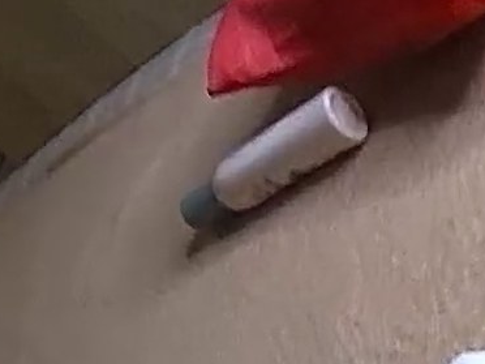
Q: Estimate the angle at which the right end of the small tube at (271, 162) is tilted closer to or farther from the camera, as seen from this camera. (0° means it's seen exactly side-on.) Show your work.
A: Ends: right (359, 106); left (186, 223)
Axis, left to right (right, down, forward): [0.65, -0.46, -0.60]
Result: 35° closer.
